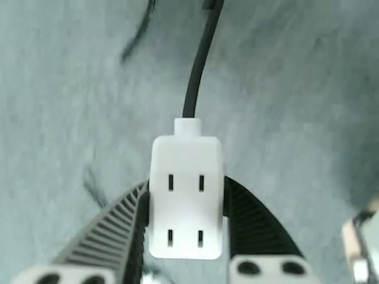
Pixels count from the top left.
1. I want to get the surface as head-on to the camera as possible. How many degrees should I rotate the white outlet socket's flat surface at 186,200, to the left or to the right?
Turn it 3 deg right.
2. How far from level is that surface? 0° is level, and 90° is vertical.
20 deg.
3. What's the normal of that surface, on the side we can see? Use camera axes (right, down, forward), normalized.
[-0.04, -0.02, -1.00]
